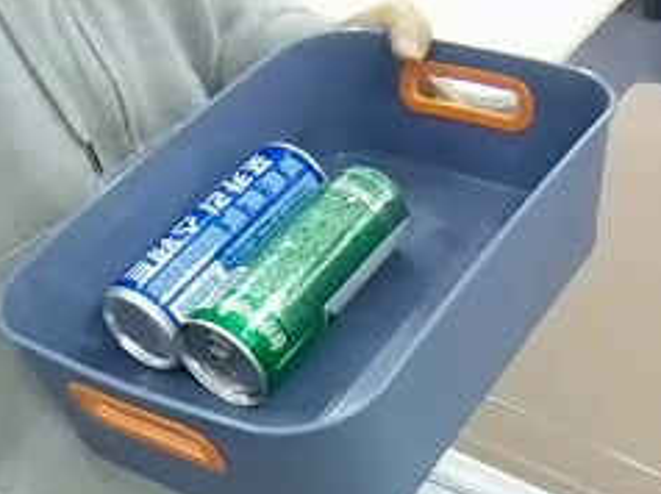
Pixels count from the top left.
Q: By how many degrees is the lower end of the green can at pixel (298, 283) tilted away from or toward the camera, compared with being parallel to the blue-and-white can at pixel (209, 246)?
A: away by 2 deg
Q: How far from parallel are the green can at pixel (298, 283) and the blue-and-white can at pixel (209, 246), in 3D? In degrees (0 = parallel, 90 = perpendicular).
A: 2 deg
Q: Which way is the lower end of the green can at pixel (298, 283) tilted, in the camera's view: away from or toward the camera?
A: toward
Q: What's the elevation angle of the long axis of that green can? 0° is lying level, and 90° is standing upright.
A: 1 deg
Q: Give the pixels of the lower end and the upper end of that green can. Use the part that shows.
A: (206, 387) and (393, 182)
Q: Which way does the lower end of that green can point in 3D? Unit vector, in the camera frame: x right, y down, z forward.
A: x=-0.55, y=0.60, z=-0.58
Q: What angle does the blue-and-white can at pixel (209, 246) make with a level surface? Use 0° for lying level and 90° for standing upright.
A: 3 deg
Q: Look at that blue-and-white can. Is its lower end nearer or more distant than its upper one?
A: nearer
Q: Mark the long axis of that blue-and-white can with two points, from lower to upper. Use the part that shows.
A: (116, 343) and (305, 152)
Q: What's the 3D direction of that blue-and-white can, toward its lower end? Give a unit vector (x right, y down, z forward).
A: x=-0.53, y=0.59, z=-0.61
